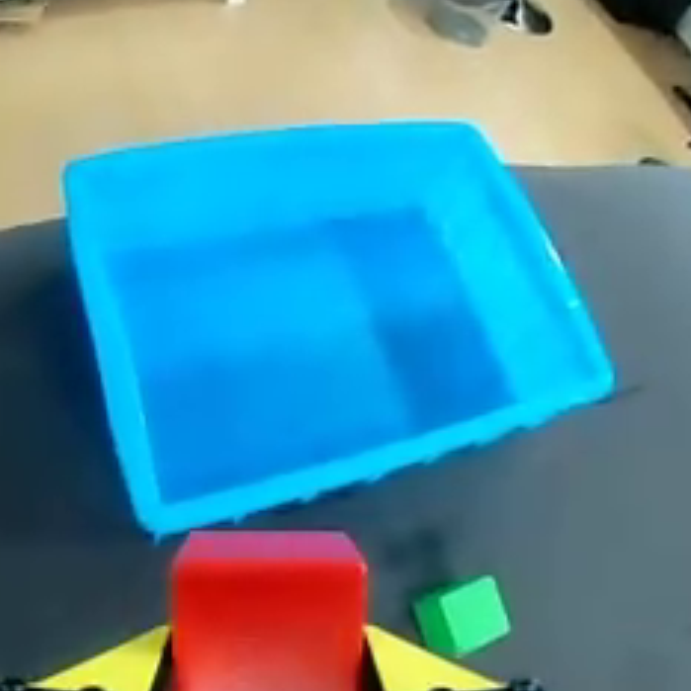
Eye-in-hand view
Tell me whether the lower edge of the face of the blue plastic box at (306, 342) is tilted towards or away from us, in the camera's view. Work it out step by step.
Normal (right, down, forward): x=0.32, y=-0.41, z=-0.86
Result: Towards us
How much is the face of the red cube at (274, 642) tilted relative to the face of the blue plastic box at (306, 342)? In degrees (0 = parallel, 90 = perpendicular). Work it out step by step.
Normal (right, down, forward): x=0.14, y=-0.04, z=-0.99
Other normal: x=0.32, y=-0.41, z=-0.86
Result: 25°
